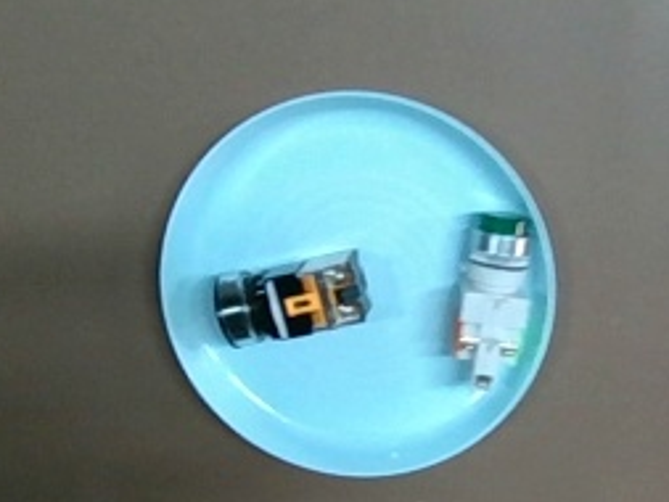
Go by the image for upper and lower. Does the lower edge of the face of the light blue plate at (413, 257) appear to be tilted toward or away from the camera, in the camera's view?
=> away from the camera
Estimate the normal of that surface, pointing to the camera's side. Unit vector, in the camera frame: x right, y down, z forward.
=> (-0.09, 0.18, -0.98)
